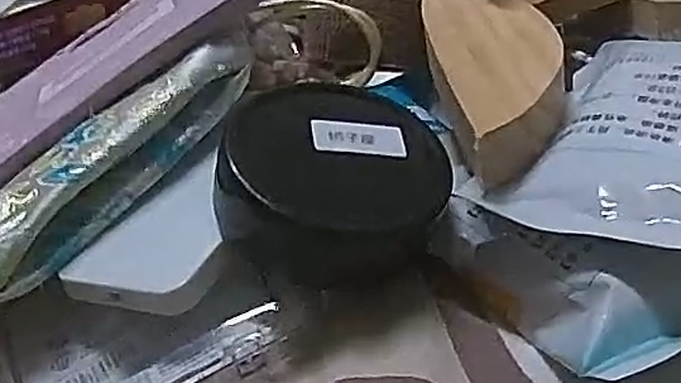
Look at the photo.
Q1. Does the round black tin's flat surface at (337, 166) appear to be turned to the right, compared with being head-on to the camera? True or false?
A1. True.

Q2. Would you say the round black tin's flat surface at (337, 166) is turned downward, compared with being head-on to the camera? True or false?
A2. False.

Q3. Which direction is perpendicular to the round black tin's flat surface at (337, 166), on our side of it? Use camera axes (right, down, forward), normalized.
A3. (0.20, -0.70, -0.68)

